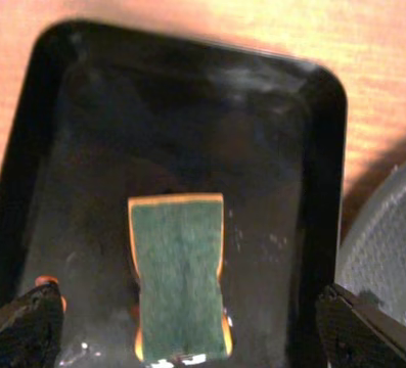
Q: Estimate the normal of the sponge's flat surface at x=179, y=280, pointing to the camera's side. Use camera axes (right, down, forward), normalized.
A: (0.15, -0.11, -0.98)
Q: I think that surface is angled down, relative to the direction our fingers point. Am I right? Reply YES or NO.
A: NO
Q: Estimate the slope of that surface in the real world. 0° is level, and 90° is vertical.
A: 5 deg.
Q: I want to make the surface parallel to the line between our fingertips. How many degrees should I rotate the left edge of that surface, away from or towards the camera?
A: Turn it 6 deg away from the camera.
